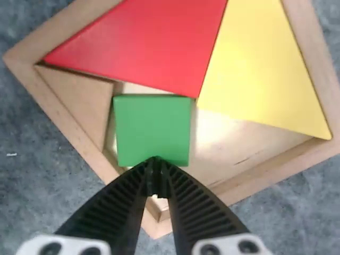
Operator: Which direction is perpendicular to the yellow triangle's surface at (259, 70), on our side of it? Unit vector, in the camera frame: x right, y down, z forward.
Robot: (0.02, 0.34, -0.94)
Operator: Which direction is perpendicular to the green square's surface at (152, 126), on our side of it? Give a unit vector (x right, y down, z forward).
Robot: (-0.01, 0.34, -0.94)
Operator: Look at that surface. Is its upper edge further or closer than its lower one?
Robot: Closer
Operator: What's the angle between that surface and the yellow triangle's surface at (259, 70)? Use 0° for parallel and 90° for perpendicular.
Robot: 2°
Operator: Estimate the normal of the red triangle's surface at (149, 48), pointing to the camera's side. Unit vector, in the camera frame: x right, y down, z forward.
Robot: (0.00, 0.33, -0.94)
